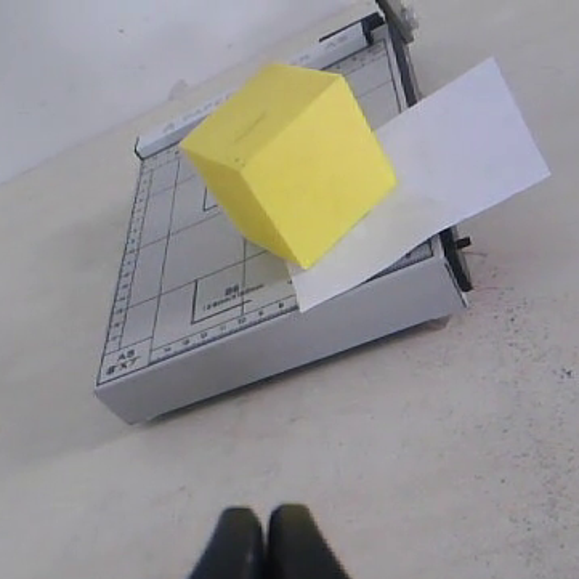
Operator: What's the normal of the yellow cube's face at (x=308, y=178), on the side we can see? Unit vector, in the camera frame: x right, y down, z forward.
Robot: x=0.52, y=0.27, z=-0.81
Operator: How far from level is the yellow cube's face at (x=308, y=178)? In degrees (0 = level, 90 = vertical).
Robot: 86°.
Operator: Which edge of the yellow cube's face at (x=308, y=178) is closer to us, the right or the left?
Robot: The left edge.
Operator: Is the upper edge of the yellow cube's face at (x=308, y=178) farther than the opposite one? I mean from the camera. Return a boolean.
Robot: False
